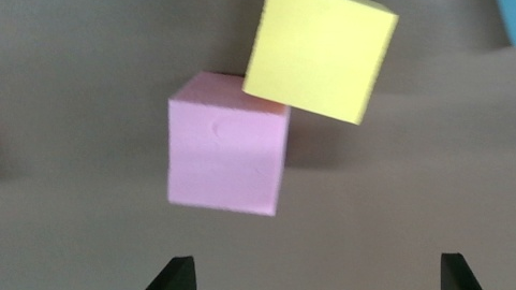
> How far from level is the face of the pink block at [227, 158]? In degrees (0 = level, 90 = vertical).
1 deg
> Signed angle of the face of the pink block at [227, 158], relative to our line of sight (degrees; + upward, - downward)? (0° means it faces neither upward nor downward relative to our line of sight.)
-27
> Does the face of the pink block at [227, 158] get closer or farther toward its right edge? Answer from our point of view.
closer
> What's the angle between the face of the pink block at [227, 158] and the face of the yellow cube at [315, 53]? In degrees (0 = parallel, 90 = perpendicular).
1 deg
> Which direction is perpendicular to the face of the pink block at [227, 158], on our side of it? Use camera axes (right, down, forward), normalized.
[-0.14, 0.41, -0.90]
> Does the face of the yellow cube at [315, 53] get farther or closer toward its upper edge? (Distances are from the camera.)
closer
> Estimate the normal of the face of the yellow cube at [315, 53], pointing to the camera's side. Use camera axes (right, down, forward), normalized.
[-0.16, 0.43, -0.89]
